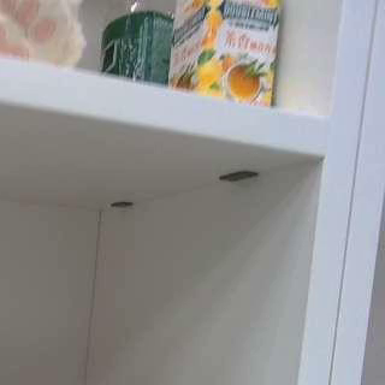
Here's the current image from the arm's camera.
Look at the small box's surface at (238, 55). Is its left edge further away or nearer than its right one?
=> Nearer.
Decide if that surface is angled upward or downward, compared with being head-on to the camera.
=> Up.
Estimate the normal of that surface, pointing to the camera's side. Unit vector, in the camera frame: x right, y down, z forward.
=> [0.50, -0.13, -0.86]
